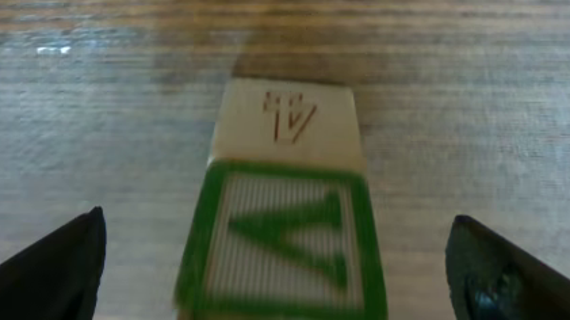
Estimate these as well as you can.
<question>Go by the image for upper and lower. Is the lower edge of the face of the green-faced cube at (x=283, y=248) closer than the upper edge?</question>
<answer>yes</answer>
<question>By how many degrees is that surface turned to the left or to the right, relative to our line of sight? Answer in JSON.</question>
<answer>{"direction": "right", "degrees": 6}</answer>
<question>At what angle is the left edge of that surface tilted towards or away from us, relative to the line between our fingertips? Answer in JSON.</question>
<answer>{"direction": "towards", "degrees": 4}</answer>
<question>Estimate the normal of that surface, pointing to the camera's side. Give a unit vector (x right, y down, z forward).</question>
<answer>(0.09, -0.73, -0.68)</answer>
